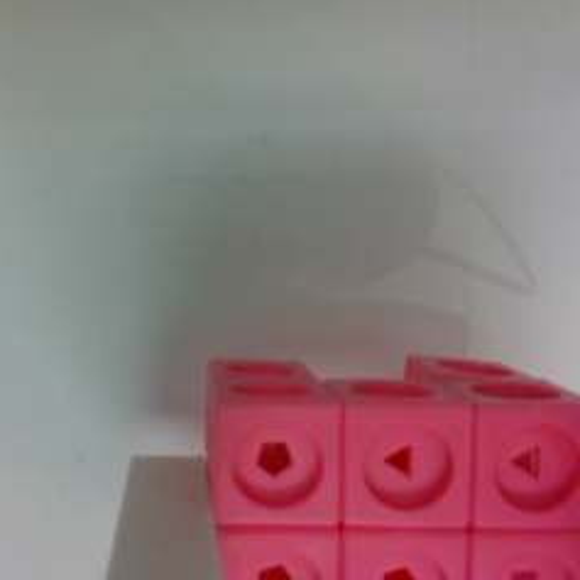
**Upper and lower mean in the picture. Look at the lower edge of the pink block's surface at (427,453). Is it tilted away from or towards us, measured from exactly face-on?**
Away

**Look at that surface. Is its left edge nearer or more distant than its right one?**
Nearer

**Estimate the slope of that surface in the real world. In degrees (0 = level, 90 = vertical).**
1 degree

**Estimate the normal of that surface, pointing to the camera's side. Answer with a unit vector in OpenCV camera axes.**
[0.17, 0.08, -0.98]

